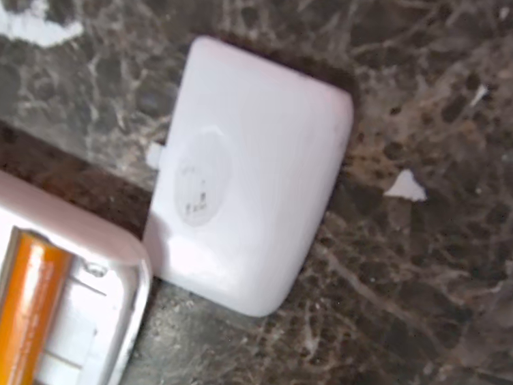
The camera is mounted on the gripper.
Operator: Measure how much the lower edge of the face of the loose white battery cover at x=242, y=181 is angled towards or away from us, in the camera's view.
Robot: Away by 7°
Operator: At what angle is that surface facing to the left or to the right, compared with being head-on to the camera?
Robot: Left by 8°
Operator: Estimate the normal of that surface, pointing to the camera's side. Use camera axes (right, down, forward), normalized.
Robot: (-0.11, 0.15, -0.98)
